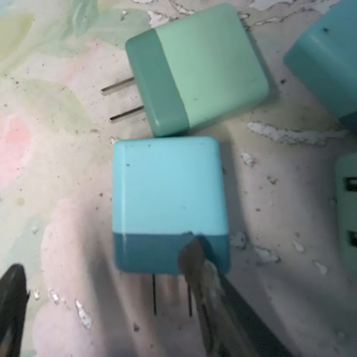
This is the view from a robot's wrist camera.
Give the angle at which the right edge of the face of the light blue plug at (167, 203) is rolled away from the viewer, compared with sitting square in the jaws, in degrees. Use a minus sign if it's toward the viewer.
-11

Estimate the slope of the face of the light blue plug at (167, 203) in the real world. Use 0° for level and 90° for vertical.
2 degrees

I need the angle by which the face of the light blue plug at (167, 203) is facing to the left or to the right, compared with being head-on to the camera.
1 degree to the right

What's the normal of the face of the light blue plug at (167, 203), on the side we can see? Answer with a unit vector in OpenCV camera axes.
[0.05, -0.03, -1.00]

